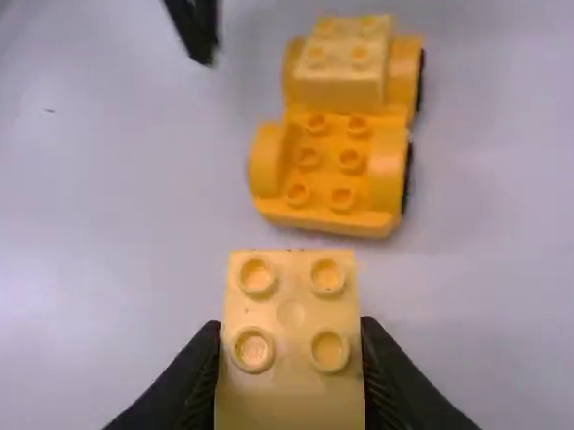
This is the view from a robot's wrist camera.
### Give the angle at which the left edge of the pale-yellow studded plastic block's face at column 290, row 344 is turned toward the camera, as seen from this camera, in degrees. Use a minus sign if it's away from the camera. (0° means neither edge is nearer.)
-2

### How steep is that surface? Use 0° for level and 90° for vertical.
11°.

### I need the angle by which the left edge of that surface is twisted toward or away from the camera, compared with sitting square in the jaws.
1° away.

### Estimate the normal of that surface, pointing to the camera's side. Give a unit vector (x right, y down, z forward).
[-0.05, -0.40, -0.91]

